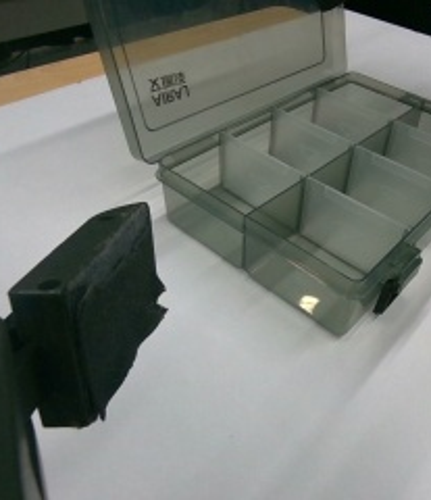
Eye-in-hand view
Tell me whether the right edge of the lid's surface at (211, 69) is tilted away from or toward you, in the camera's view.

away from me

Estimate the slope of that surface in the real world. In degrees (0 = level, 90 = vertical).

69°

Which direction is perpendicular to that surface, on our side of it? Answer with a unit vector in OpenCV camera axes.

(0.60, 0.22, -0.77)

